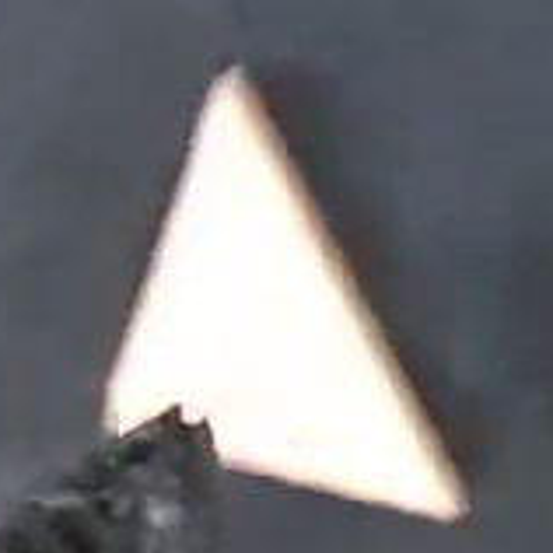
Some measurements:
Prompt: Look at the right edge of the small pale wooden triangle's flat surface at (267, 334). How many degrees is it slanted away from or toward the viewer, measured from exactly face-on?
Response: Toward the viewer by 3 degrees.

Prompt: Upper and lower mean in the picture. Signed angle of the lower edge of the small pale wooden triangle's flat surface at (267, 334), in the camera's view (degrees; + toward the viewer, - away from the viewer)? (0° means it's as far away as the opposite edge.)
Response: -29

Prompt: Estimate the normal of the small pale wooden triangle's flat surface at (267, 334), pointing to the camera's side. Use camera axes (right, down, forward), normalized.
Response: x=-0.05, y=0.45, z=-0.89

